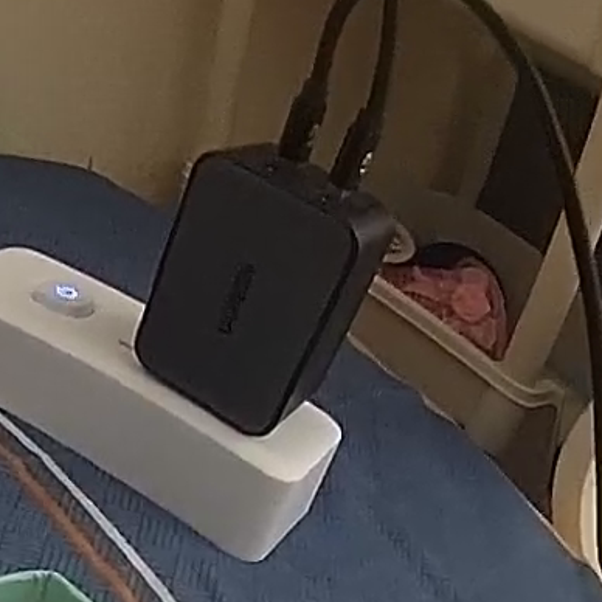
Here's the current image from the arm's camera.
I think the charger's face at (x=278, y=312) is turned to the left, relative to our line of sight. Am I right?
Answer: yes
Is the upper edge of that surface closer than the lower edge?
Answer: yes
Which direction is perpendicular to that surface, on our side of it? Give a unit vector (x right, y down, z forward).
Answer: x=-0.29, y=0.25, z=-0.93
